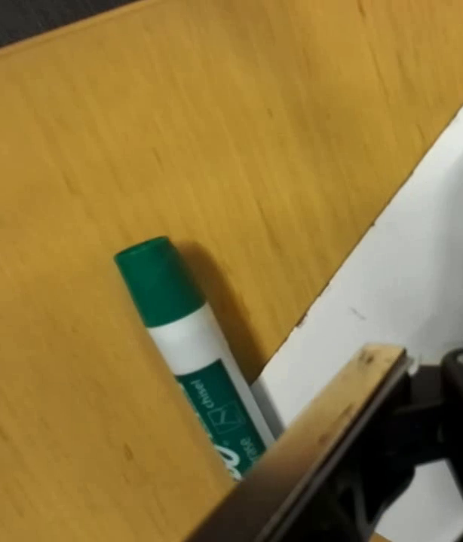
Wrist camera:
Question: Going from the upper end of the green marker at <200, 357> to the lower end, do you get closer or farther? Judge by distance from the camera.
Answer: Farther.

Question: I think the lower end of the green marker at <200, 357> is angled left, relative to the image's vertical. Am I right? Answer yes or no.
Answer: No.

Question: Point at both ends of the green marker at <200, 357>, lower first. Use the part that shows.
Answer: <258, 468> and <139, 243>

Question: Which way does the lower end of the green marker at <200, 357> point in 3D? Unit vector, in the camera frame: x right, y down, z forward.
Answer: [0.39, 0.90, 0.17]

